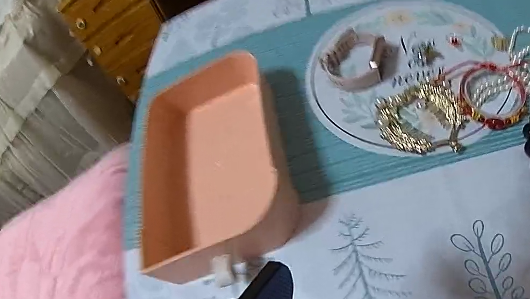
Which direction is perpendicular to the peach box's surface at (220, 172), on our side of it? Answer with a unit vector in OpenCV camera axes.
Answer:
x=-0.41, y=-0.48, z=-0.78
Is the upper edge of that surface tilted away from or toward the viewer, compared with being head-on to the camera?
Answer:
Away
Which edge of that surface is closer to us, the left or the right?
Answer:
Right
